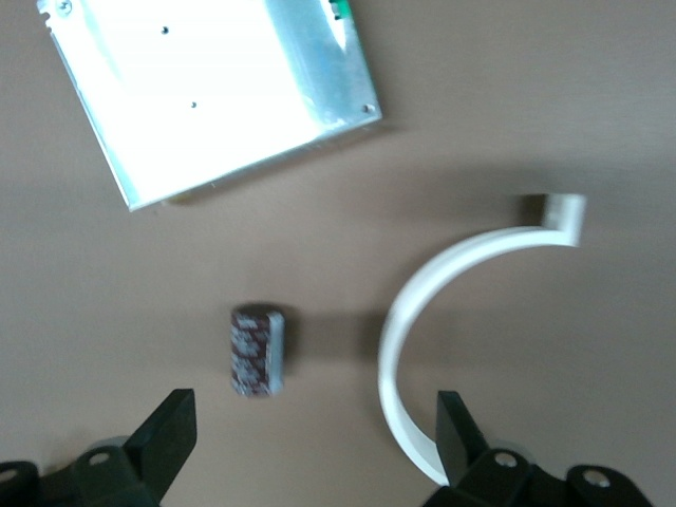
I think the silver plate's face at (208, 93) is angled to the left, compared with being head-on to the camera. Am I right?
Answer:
yes
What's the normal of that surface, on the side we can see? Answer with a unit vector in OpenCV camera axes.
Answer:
(-0.08, 0.22, -0.97)
